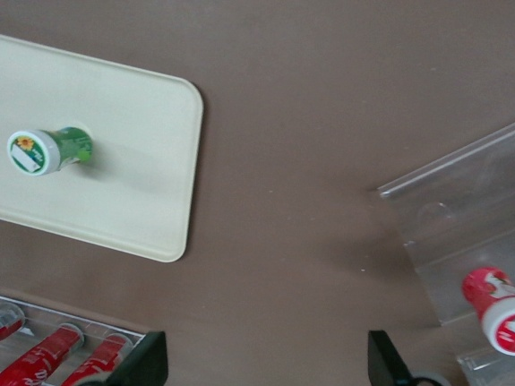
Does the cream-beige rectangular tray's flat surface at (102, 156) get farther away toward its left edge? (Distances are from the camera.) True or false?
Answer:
True.
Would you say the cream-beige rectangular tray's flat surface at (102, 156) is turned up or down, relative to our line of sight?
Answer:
Down.
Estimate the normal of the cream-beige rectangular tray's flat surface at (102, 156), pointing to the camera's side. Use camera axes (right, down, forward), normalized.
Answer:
(-0.21, 0.27, -0.94)
